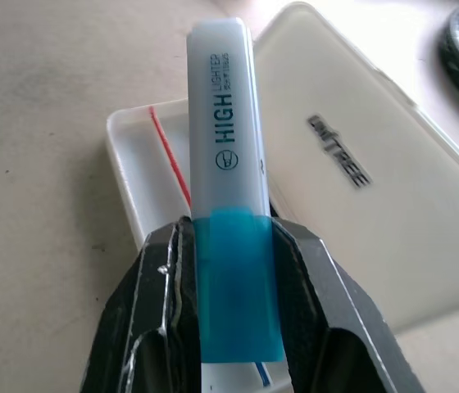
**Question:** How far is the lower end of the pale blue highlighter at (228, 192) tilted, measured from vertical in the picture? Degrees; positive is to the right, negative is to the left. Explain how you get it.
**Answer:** Ends: lower (240, 362); upper (216, 20)
Result: 4

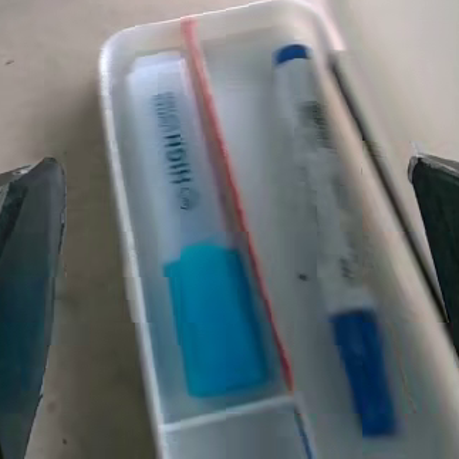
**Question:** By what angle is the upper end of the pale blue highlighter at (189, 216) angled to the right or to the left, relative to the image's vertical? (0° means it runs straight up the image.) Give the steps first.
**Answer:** Ends: upper (151, 55); lower (231, 393)
Result: 13° left

